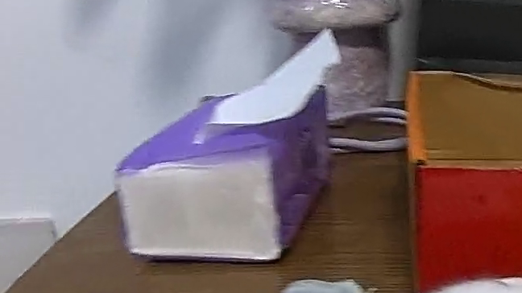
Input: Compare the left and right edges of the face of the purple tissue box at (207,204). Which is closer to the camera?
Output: Right.
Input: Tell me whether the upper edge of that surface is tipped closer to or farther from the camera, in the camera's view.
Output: Closer.
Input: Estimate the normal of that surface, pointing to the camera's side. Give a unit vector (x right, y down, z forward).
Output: [-0.31, 0.30, -0.90]
